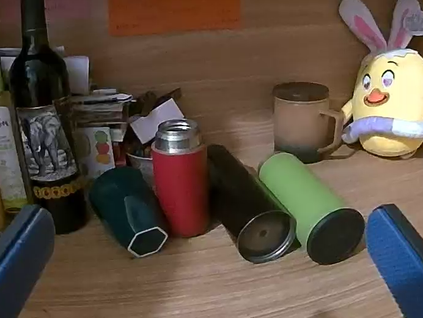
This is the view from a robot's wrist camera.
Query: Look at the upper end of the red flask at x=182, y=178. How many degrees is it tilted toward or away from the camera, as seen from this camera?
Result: toward by 22°
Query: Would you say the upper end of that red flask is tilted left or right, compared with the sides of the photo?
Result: left
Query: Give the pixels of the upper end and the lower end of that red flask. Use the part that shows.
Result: x=174, y=119 and x=191, y=236
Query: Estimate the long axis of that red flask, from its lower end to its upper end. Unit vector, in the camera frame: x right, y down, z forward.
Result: [-0.11, -0.94, -0.33]
